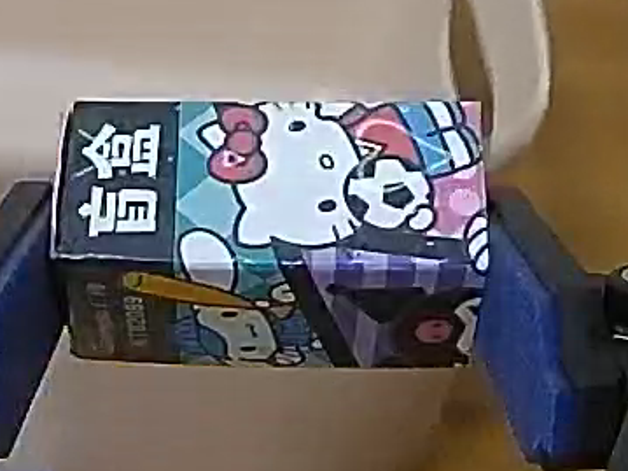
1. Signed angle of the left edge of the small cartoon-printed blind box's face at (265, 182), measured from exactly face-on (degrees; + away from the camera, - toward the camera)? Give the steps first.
Normal (right, down, forward): (0.02, -0.60, -0.80)
Result: 0
